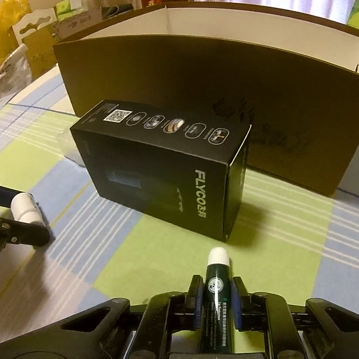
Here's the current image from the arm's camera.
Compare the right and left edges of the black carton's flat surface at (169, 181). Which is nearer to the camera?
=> The right edge.
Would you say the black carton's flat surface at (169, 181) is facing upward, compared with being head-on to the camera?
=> Nope.
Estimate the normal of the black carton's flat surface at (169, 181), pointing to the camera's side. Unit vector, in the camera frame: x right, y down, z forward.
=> [-0.47, 0.64, -0.61]
